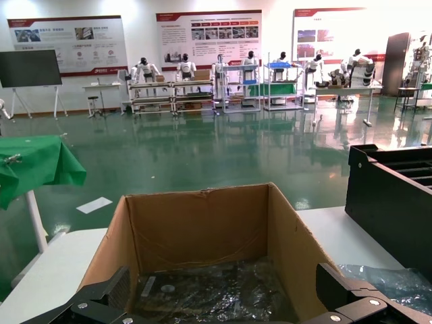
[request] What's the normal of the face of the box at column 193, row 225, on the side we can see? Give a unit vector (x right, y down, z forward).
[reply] (0.09, 0.28, -0.96)
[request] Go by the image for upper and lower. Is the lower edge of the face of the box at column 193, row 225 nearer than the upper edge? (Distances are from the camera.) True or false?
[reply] false
